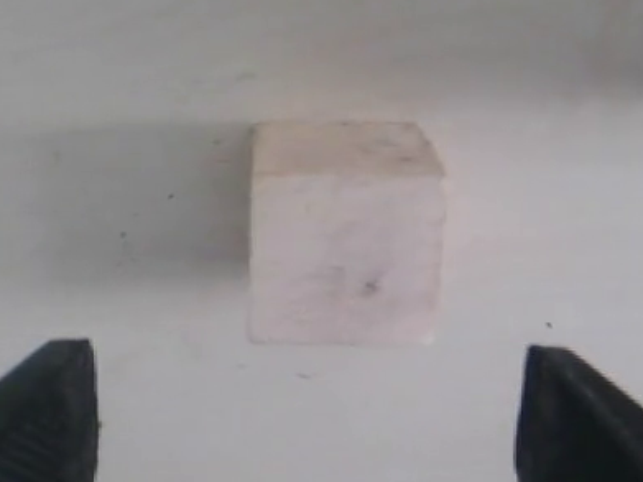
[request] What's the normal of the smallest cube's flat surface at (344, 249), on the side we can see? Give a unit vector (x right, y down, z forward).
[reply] [0.06, 0.38, -0.92]
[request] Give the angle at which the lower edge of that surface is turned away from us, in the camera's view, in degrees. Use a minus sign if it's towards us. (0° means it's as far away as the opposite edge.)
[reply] 23
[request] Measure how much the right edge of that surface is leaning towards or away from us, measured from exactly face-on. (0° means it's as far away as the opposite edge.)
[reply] 6° away from us
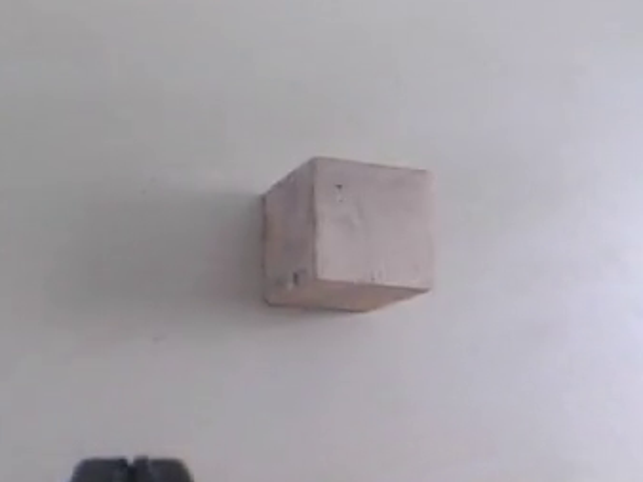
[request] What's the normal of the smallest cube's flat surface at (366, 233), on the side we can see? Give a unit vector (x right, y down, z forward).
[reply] [0.44, -0.28, -0.85]
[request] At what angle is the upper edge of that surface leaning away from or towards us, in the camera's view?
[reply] 19° away from us
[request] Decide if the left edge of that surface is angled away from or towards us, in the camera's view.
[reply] Towards us
